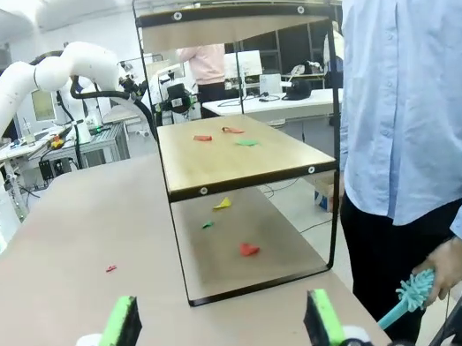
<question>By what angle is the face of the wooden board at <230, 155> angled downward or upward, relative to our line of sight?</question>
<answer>up by 73 degrees</answer>
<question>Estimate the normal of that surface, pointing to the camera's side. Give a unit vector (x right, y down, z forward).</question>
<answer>x=-0.10, y=-0.93, z=-0.34</answer>
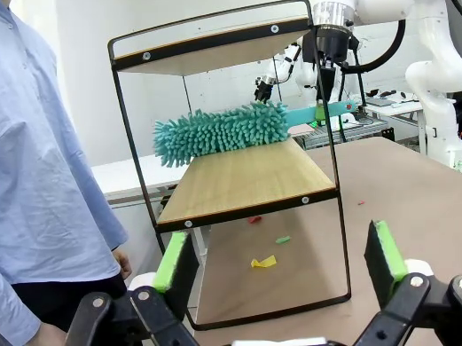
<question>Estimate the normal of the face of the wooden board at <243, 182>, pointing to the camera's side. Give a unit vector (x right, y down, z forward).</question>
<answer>x=-0.20, y=-0.94, z=-0.27</answer>
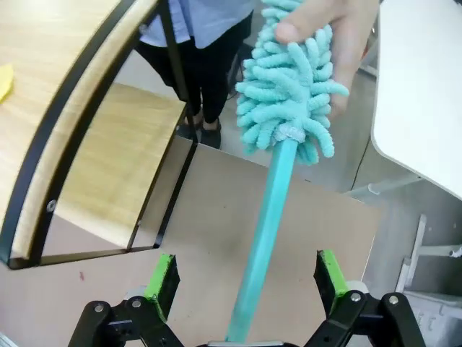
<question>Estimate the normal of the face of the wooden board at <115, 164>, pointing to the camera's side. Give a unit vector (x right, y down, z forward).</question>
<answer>x=0.04, y=-0.23, z=-0.97</answer>
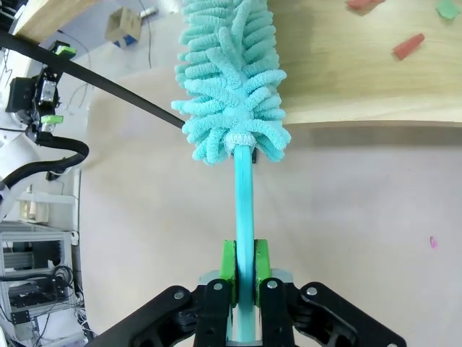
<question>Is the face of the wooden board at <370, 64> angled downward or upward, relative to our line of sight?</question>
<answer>up</answer>
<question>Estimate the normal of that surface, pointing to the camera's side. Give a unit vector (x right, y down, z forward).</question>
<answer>x=-0.37, y=-0.12, z=-0.92</answer>
